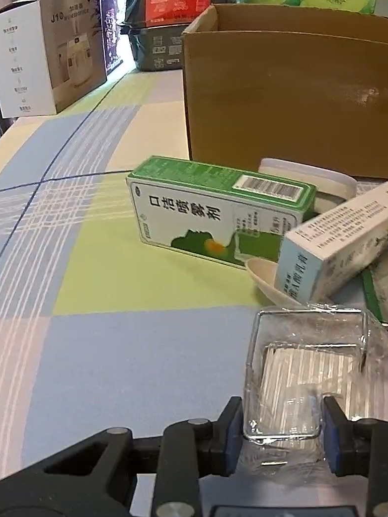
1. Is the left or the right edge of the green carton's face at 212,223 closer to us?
Right
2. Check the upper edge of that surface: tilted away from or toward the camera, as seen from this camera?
Toward
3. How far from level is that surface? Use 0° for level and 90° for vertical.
88°
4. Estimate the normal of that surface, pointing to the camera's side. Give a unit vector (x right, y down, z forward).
[-0.46, 0.63, -0.63]
